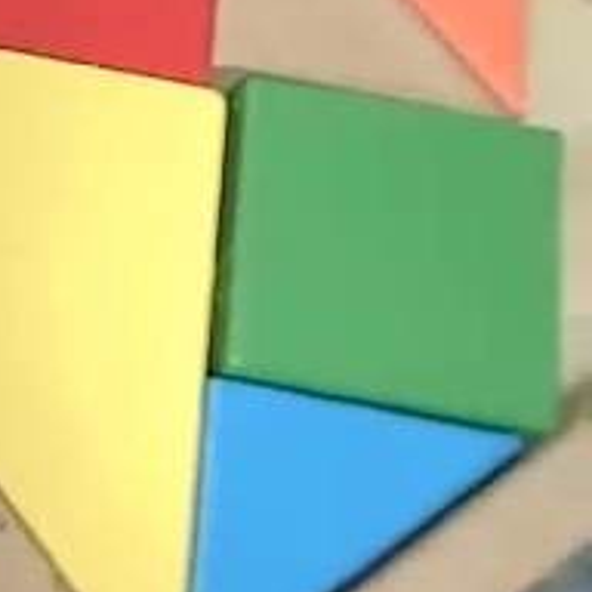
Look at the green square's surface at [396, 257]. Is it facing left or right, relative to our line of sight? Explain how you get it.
Normal (right, down, forward): x=0.43, y=-0.25, z=-0.87
Result: right
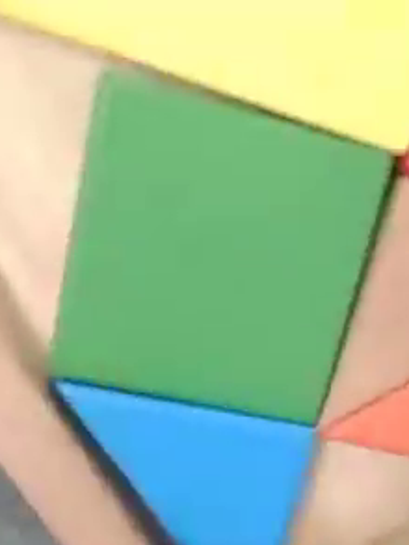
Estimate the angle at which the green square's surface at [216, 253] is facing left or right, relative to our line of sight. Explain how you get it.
Normal (right, down, forward): x=0.10, y=0.19, z=-0.98
Result: 6 deg right
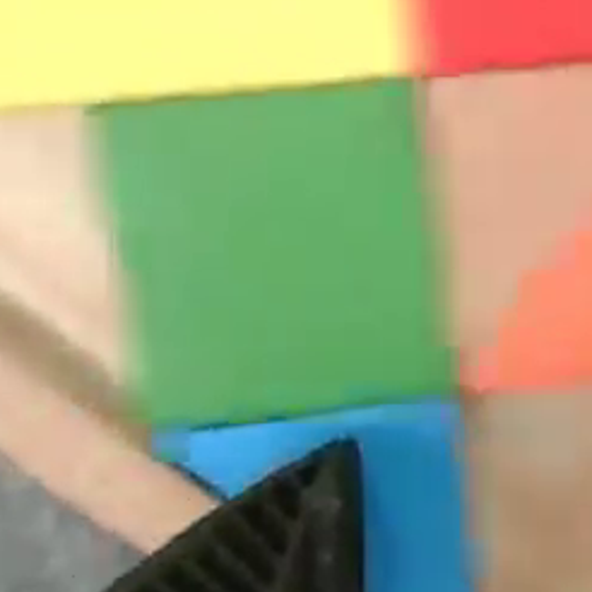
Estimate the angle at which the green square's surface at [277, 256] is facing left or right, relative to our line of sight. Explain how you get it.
Normal (right, down, forward): x=-0.04, y=0.19, z=-0.98
Result: 3 deg left
